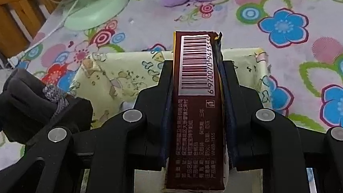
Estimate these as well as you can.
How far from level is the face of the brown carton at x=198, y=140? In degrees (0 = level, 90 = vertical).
20 deg

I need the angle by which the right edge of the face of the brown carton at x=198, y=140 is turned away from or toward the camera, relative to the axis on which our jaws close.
Toward by 2 deg

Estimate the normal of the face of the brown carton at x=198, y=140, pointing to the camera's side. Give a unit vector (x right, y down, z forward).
(-0.12, -0.27, -0.96)

